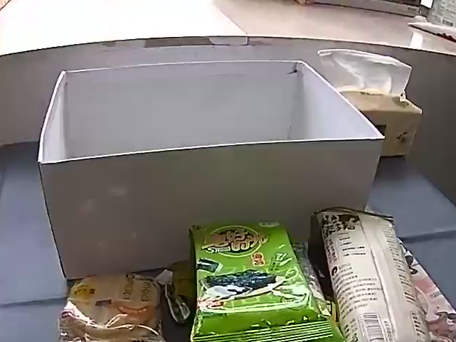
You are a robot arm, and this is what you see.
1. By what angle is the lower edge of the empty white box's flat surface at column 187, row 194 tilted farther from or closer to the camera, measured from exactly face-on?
35 degrees farther from the camera
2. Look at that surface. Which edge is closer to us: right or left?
the left edge
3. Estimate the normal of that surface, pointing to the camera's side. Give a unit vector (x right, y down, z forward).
x=0.24, y=0.52, z=-0.82
